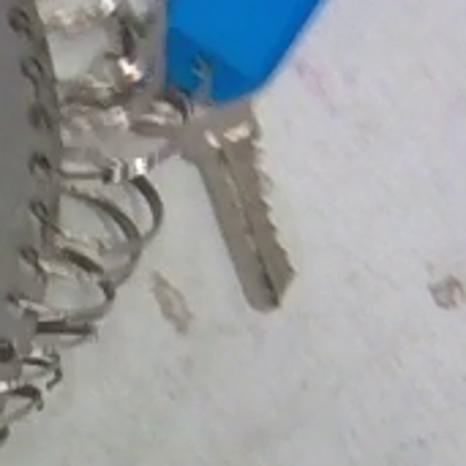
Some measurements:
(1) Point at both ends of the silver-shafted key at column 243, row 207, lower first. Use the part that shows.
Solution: column 274, row 309 and column 211, row 104
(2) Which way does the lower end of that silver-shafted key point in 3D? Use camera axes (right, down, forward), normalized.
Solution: (0.31, 0.95, 0.06)
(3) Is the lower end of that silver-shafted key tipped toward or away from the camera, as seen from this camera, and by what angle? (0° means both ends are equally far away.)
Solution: Away by 2°.
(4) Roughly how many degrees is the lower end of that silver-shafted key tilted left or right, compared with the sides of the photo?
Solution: Right by 17°.
